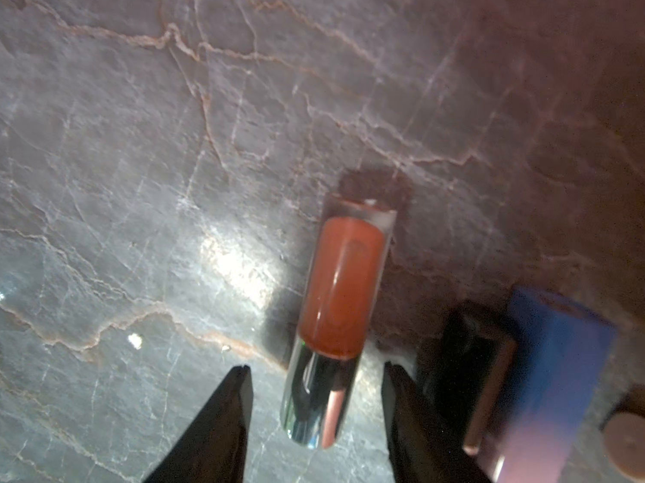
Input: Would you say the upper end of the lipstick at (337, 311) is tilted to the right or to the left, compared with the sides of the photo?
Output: right
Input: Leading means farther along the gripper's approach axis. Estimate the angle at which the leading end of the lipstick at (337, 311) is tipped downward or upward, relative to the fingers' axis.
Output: 71 degrees up
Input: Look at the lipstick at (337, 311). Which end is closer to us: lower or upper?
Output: upper
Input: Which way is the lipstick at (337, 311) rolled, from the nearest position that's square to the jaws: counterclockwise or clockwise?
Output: CW
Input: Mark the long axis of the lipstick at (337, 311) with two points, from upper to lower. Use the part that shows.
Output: (364, 199) and (304, 446)
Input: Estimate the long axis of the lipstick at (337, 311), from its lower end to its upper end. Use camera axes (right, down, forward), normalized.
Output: (0.24, -0.95, -0.18)
